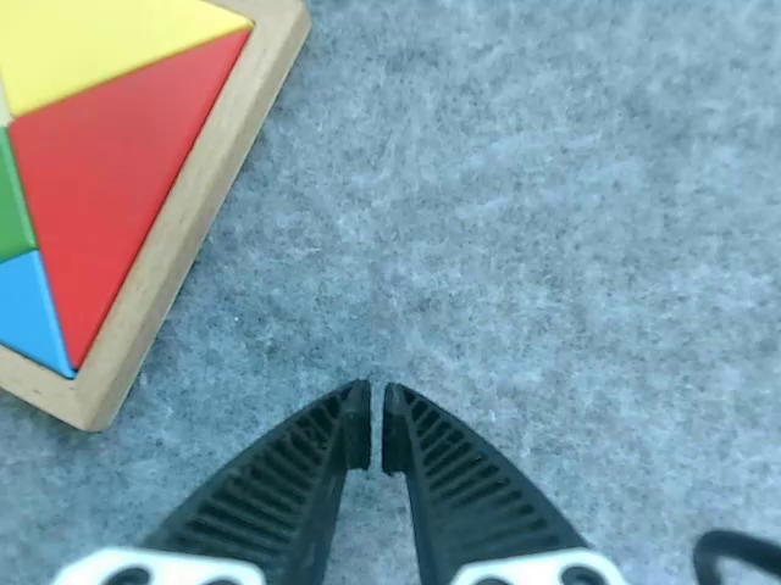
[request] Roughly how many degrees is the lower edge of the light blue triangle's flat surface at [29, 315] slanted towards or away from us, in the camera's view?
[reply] 6° towards us
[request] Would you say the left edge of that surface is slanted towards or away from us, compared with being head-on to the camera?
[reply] away from us
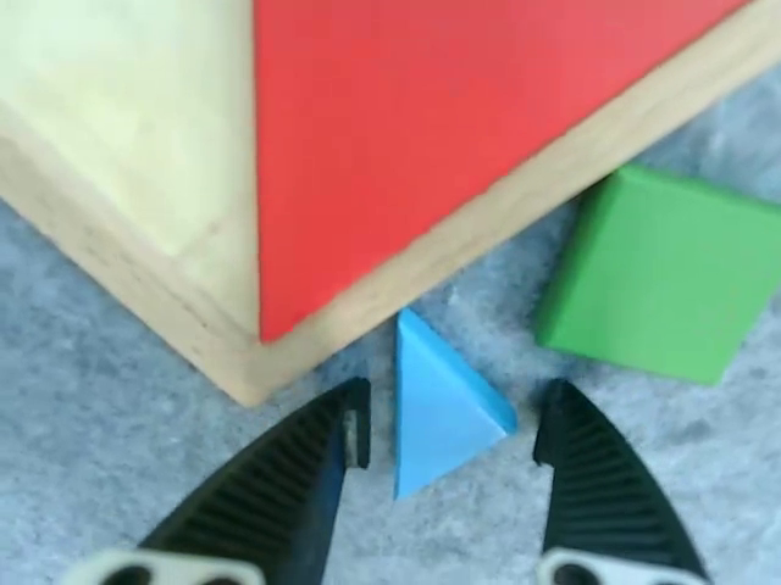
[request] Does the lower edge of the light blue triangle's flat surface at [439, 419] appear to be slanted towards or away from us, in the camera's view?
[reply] away from us
